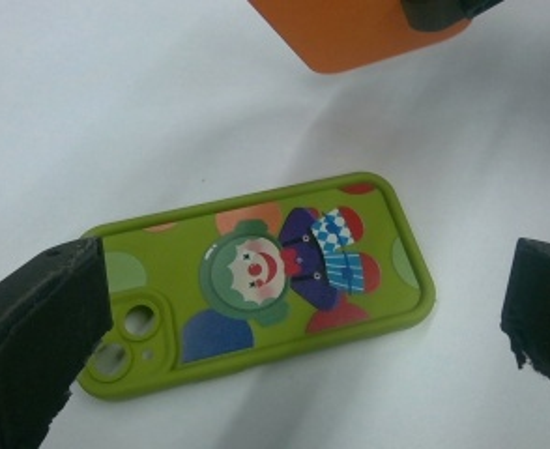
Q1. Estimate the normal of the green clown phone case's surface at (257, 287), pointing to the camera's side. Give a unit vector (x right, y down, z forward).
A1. x=0.01, y=-0.44, z=-0.90

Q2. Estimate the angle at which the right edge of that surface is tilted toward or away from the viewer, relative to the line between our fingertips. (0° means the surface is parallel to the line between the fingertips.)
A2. 0°.

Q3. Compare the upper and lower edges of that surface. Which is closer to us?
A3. The lower edge.

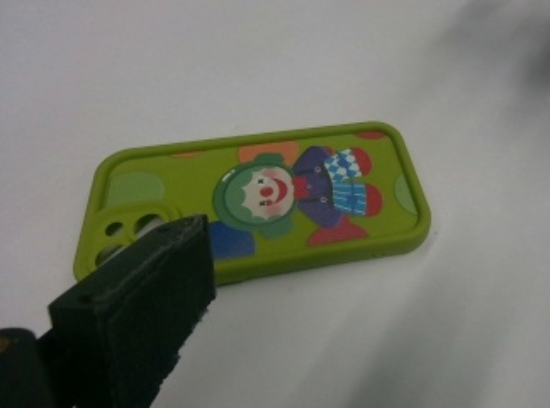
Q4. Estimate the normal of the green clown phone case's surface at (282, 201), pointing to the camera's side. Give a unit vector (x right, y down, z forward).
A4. x=-0.12, y=-0.57, z=-0.81

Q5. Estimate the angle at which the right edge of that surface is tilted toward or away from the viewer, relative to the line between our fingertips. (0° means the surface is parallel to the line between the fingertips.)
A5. Away from the viewer by 3°.

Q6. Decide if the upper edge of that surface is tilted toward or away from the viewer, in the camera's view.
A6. Away from the viewer.

